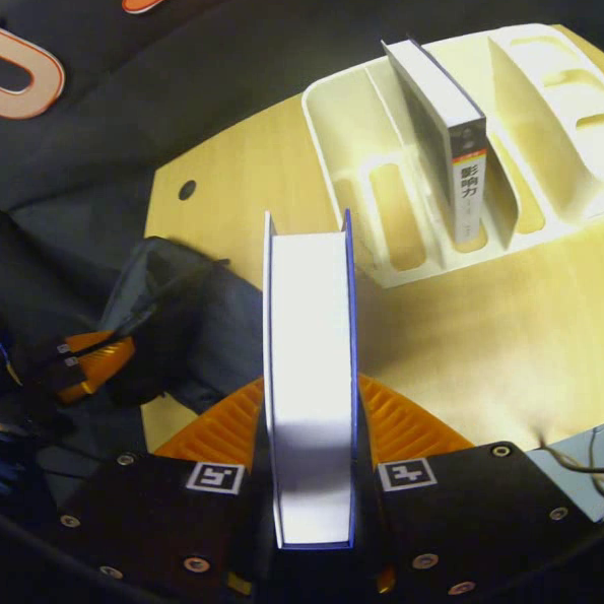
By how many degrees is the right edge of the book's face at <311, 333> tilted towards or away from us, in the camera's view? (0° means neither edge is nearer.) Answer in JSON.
{"direction": "towards", "degrees": 2}

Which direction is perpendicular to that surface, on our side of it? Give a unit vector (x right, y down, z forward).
[-0.07, -0.13, -0.99]

